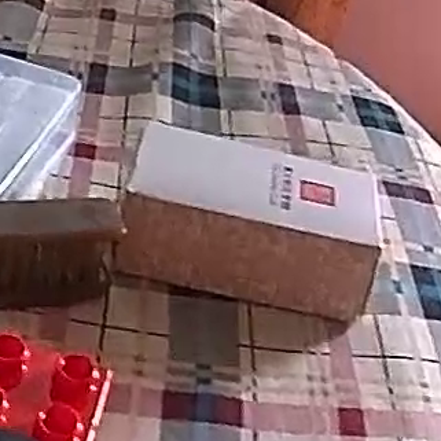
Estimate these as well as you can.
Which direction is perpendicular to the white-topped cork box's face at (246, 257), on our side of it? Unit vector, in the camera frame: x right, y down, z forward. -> (-0.03, 0.42, -0.91)
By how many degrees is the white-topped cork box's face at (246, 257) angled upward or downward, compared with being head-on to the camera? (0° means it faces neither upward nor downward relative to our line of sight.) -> Downward by 27°.
